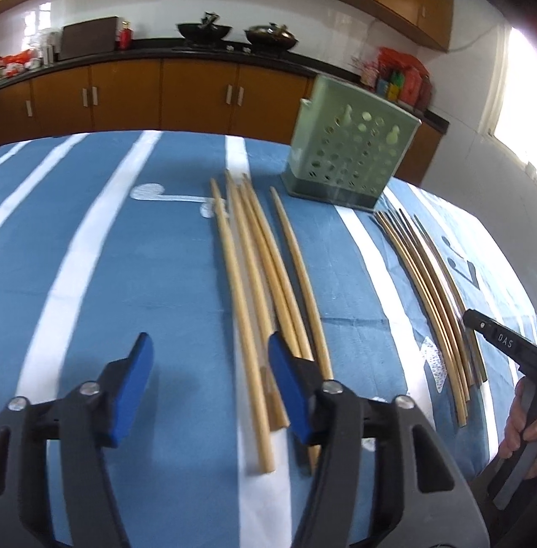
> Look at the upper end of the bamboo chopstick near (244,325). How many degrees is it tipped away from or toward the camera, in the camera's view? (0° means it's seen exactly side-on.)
40° away.
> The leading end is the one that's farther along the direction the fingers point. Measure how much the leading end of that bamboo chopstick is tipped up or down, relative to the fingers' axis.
35° up.
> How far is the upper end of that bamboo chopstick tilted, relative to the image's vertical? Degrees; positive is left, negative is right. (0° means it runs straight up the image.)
11
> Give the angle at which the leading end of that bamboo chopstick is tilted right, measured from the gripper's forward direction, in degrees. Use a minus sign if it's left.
-7
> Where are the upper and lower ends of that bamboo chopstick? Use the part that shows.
(213,178) and (269,472)
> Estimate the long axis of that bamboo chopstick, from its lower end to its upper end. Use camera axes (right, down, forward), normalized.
(-0.24, -0.76, 0.60)
